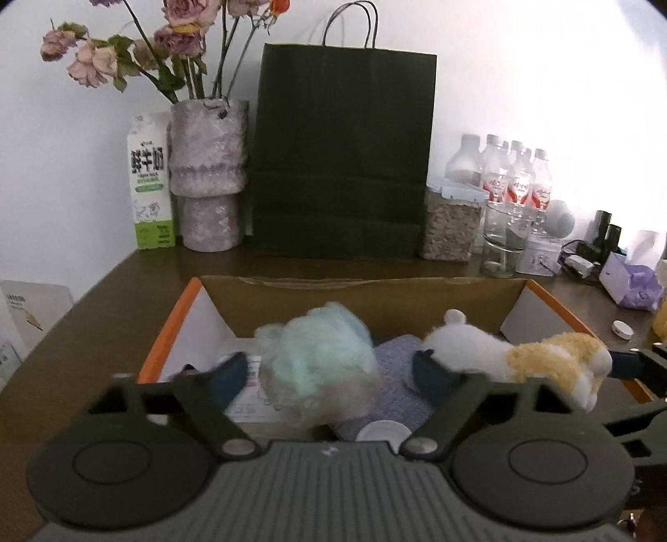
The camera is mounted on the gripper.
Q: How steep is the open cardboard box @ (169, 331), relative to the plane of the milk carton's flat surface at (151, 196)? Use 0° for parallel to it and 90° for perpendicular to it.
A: 80 degrees
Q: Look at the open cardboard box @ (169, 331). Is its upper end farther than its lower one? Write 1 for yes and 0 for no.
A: 1
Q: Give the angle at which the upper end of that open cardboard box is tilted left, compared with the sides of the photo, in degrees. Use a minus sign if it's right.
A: -26
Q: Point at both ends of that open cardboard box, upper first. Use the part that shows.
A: (198, 277) and (144, 386)
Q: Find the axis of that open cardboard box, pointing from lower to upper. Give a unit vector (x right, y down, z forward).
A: [-0.11, -0.44, 0.89]
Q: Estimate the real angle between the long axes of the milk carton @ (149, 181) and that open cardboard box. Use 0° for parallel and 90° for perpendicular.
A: 88 degrees
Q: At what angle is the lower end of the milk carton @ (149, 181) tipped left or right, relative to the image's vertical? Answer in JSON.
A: {"direction": "right", "degrees": 4}
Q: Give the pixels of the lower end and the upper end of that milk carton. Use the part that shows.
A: (157, 249) and (147, 112)
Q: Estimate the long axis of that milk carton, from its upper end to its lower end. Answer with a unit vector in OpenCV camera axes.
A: [-0.04, 0.91, 0.41]
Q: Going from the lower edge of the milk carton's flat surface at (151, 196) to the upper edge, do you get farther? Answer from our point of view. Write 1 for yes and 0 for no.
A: 0
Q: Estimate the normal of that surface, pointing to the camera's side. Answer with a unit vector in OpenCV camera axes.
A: [0.28, 0.41, -0.87]
